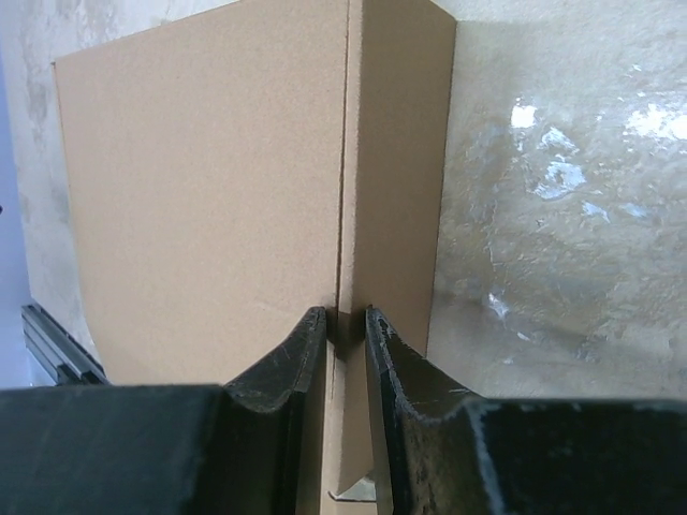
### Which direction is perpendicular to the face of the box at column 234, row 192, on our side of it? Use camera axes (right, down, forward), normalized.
[-0.66, 0.16, -0.73]

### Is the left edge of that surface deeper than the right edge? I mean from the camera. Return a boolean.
true

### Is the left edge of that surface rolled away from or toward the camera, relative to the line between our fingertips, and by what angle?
away by 40 deg

